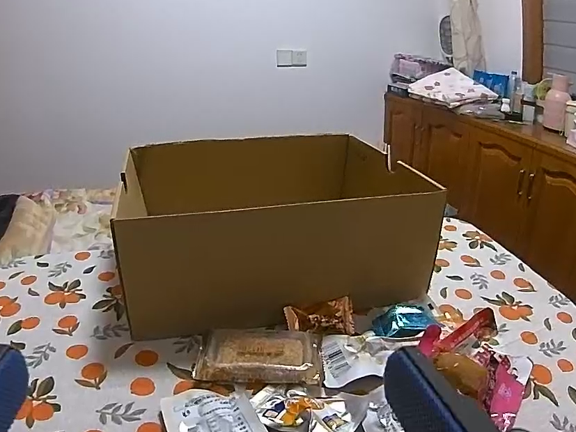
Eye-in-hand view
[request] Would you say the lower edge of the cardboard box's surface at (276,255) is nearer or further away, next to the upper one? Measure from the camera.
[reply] further away
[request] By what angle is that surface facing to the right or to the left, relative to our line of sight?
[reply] right by 18°
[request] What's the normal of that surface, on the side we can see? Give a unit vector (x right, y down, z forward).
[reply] [0.29, 0.42, -0.86]
